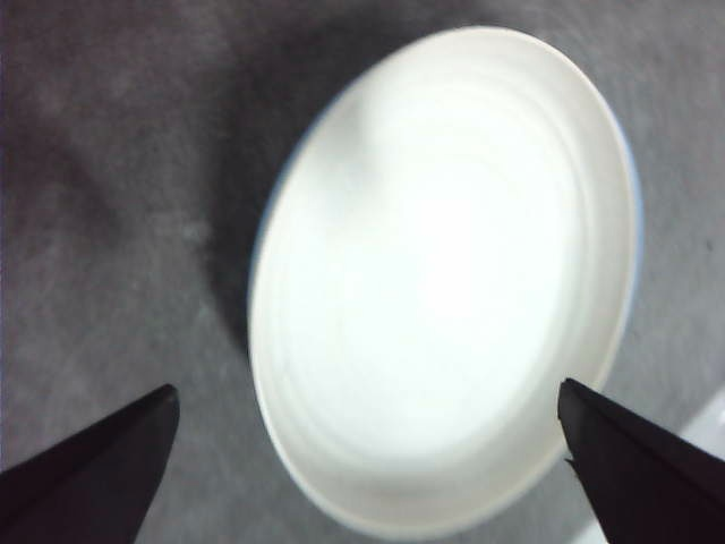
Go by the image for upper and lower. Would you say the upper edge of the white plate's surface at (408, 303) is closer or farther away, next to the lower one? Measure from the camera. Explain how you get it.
Normal (right, down, forward): (0.48, 0.21, -0.85)
Result: Closer.
